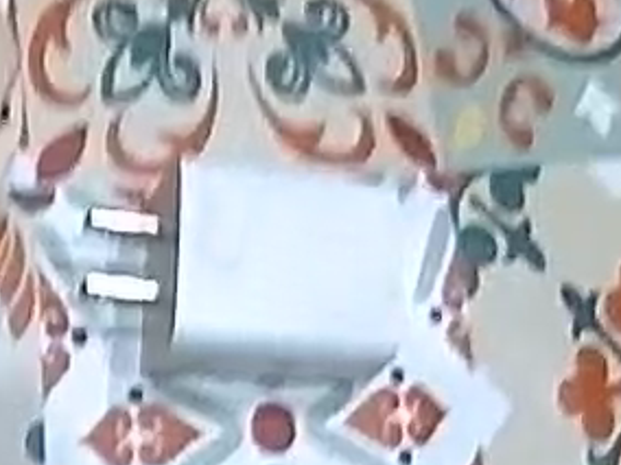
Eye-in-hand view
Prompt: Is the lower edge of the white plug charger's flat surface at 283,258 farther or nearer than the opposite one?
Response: Nearer

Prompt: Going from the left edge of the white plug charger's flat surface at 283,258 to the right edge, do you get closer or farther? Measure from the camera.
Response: Farther

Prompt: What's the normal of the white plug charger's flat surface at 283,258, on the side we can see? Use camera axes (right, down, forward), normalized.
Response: (0.38, -0.31, -0.87)

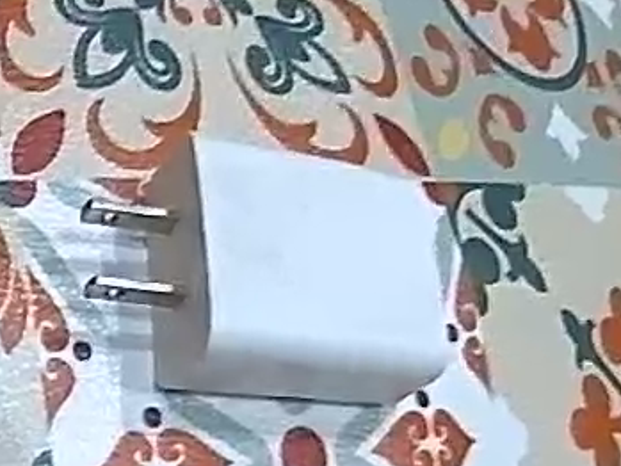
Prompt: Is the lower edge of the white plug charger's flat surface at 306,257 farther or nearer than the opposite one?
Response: Nearer

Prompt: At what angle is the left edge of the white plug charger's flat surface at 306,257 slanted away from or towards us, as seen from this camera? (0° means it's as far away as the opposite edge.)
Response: 32 degrees towards

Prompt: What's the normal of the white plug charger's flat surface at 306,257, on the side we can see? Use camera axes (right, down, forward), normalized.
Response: (0.50, -0.39, -0.78)

